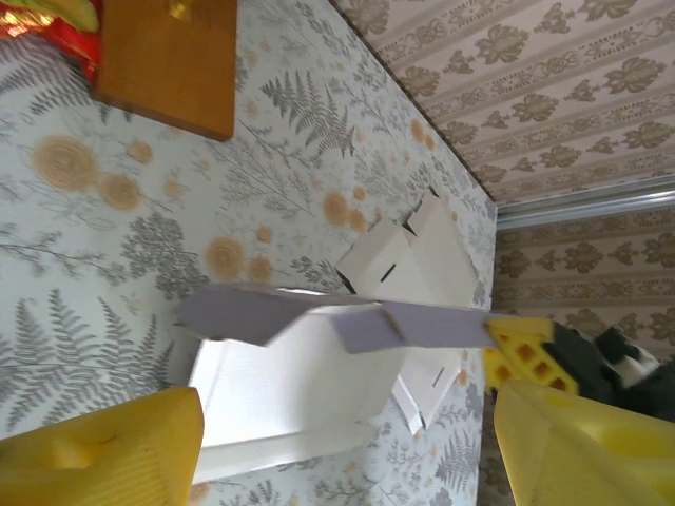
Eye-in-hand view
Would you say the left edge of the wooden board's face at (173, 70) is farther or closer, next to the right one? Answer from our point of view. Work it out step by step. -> Normal (right, down, forward): [0.74, -0.10, -0.67]
Result: closer
